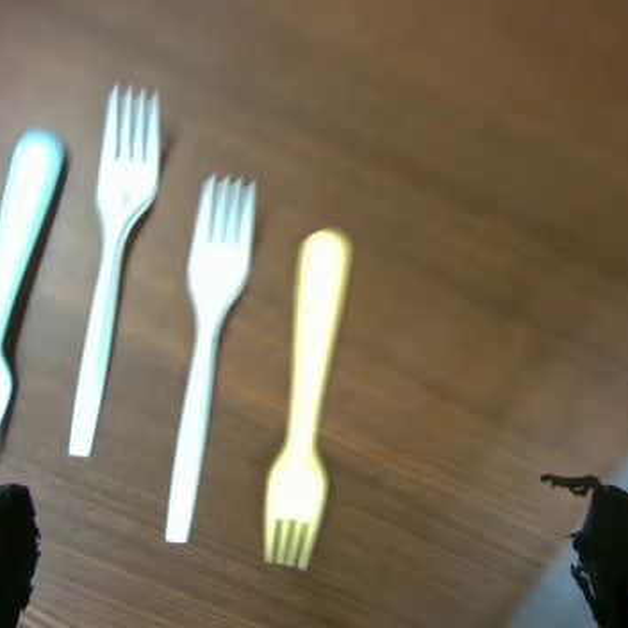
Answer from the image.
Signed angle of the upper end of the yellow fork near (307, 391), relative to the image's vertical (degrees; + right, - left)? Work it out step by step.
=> Ends: upper (327, 229); lower (286, 566)
Result: 7
